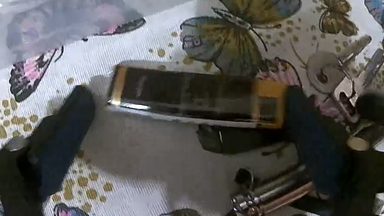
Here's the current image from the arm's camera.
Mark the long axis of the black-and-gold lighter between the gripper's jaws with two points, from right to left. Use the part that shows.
(285, 106) and (110, 85)
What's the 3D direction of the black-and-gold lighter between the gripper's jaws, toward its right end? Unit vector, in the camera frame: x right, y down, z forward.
(0.99, 0.13, -0.04)
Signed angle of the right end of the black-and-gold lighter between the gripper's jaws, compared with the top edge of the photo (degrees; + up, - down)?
-7
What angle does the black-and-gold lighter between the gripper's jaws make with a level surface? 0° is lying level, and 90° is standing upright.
6 degrees
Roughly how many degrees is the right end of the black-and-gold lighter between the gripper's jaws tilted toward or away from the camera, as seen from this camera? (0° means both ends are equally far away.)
Toward the camera by 1 degree
